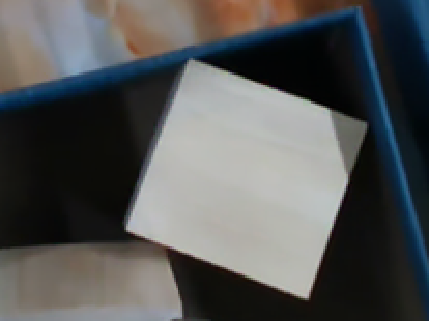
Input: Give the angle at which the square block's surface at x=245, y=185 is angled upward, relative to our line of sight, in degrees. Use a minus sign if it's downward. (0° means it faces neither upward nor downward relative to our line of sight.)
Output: 0
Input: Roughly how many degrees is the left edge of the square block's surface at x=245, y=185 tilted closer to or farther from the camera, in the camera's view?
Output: Closer by 7 degrees.
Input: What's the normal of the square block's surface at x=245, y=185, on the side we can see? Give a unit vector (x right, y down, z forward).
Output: x=0.10, y=-0.03, z=-0.99
